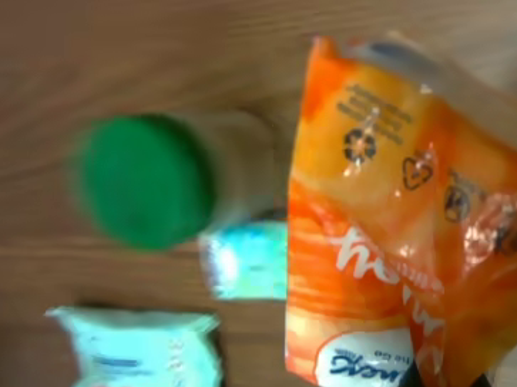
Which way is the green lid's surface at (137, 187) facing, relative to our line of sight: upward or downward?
Down.
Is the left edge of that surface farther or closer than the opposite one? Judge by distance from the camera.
Farther.
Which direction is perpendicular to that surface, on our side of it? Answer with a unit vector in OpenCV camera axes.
x=-0.52, y=0.20, z=-0.83
